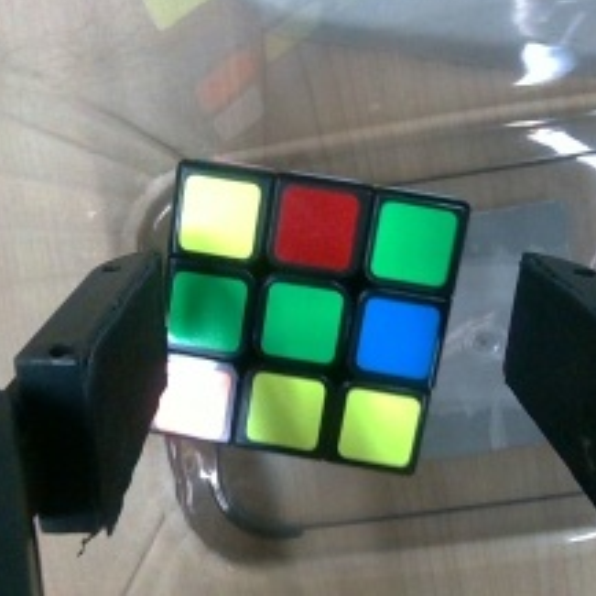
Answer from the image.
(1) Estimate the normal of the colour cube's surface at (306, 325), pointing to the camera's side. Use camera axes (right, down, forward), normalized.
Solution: (-0.03, 0.19, -0.98)
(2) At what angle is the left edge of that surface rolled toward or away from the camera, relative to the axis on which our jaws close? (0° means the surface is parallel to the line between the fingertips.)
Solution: Away from the camera by 4°.
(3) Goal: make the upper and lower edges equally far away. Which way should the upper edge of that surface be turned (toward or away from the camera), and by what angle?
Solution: Turn it away from the camera by 14°.
